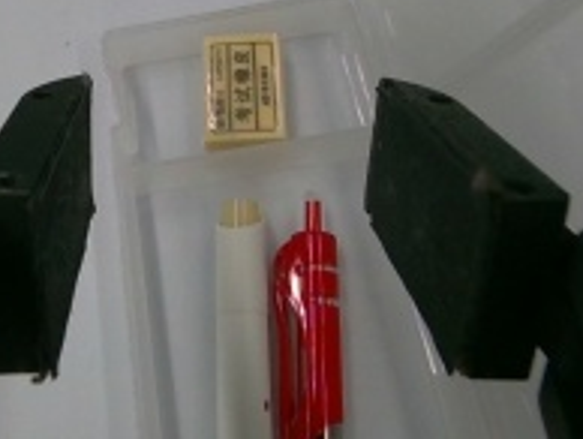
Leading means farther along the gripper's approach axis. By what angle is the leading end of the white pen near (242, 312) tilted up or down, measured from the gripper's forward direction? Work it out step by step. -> Ends: upper (240, 199); lower (244, 438)
Axis, lower to upper (right, down, forward): x=-0.03, y=-0.99, z=0.16
Fingers: x=-0.17, y=-0.50, z=0.85
Result: 51° up.
